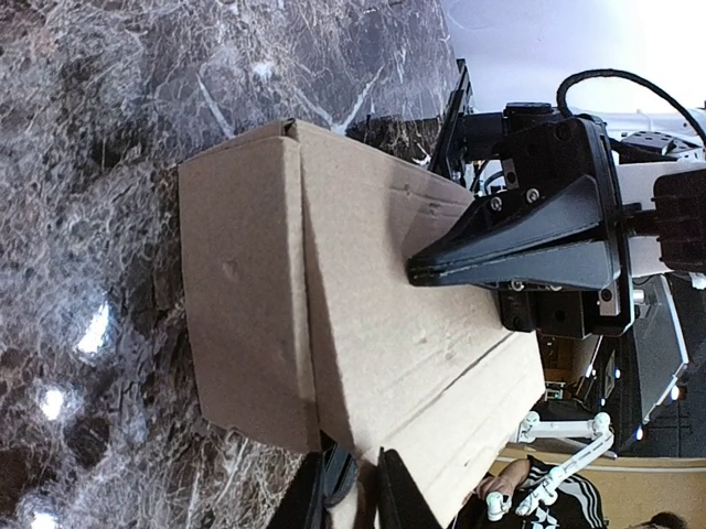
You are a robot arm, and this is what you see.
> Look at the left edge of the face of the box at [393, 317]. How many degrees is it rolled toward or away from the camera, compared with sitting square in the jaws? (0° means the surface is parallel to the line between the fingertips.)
47 degrees toward
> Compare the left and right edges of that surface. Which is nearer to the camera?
left
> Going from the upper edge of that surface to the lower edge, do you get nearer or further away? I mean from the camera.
nearer
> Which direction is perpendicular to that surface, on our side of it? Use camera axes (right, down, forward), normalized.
(0.74, -0.18, -0.65)
